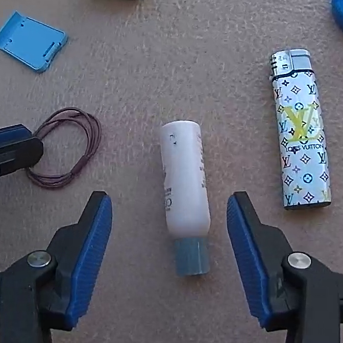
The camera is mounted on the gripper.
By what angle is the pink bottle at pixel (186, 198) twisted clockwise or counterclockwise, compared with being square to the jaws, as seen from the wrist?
6 degrees counterclockwise
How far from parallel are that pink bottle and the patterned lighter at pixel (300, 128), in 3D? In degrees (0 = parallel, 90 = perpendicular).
8 degrees
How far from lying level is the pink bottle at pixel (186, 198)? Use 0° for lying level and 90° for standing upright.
6 degrees
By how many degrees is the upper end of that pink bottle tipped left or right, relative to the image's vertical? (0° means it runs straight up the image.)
5 degrees left
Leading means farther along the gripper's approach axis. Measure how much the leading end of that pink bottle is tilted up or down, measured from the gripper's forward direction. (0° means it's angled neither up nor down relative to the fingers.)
57 degrees up
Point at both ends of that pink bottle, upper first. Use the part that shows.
(179, 120) and (193, 276)
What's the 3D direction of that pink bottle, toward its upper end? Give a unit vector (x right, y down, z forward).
(-0.08, -0.99, 0.14)
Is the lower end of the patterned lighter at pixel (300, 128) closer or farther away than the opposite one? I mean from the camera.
closer
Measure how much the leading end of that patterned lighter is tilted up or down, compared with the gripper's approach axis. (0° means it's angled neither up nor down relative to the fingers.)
53 degrees up
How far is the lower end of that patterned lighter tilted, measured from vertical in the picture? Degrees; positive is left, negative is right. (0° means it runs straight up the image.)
-7
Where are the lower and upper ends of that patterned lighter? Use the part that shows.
(307, 208) and (288, 49)
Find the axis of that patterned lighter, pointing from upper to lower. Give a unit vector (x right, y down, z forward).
(-0.03, 0.97, -0.22)
